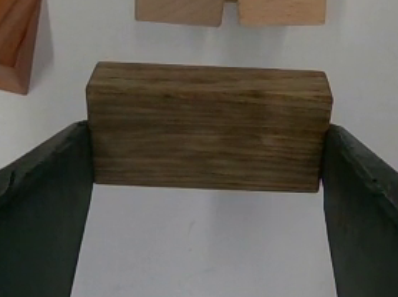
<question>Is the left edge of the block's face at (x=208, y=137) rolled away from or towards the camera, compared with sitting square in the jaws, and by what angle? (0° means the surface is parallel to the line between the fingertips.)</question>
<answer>0°.</answer>
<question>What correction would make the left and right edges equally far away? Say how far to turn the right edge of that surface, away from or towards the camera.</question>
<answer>Turn it 3° away from the camera.</answer>
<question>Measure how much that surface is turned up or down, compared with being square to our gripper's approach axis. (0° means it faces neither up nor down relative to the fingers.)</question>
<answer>25° up.</answer>
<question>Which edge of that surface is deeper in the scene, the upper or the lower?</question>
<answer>Lower.</answer>
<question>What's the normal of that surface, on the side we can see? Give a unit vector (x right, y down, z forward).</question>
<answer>(-0.05, 0.55, -0.83)</answer>
